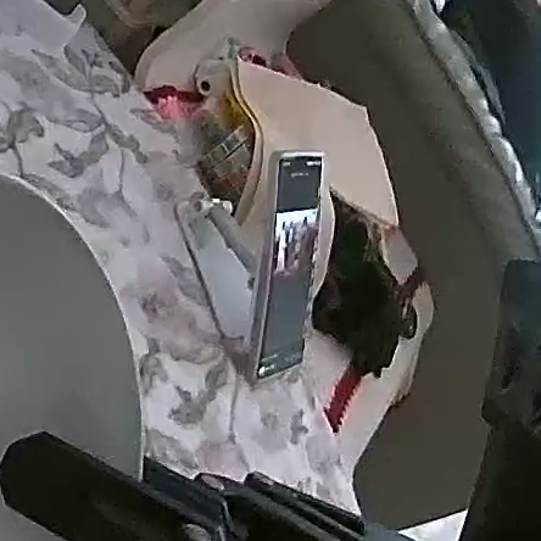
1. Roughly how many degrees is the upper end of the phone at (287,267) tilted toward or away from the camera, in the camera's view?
11 deg toward
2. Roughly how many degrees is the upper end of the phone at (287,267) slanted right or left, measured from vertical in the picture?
7 deg right
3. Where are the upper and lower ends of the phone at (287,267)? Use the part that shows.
(297,150) and (268,382)
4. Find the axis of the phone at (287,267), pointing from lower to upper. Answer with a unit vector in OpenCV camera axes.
(0.14, -0.97, -0.19)
